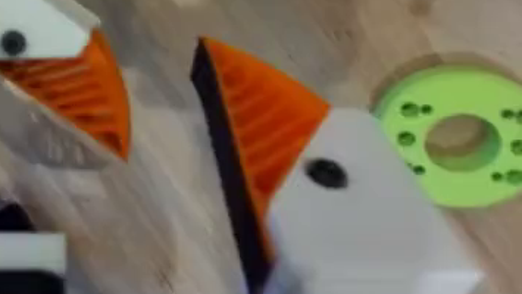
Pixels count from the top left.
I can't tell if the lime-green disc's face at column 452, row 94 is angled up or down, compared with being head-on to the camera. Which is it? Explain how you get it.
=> Normal (right, down, forward): x=0.04, y=0.41, z=-0.91
Result: Down
